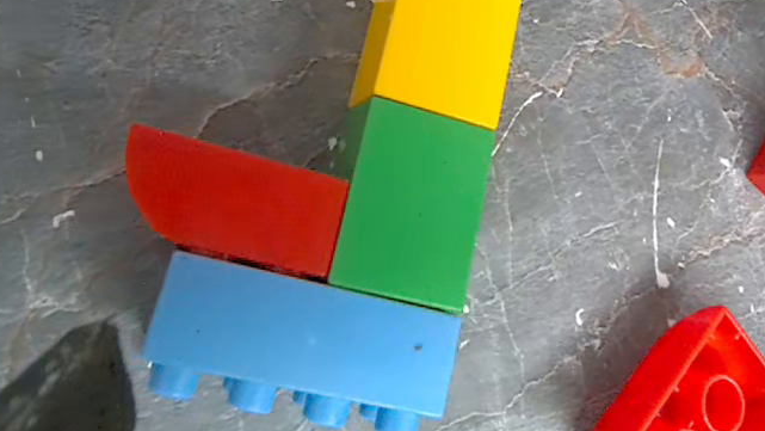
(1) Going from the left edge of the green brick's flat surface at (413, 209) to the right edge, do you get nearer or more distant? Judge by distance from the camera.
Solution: More distant
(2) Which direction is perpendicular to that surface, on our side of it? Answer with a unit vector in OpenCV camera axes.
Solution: [0.24, 0.00, -0.97]
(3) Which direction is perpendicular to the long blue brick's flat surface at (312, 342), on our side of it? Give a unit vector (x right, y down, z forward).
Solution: [0.23, 0.02, -0.97]
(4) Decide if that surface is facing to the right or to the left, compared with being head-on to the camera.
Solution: Right
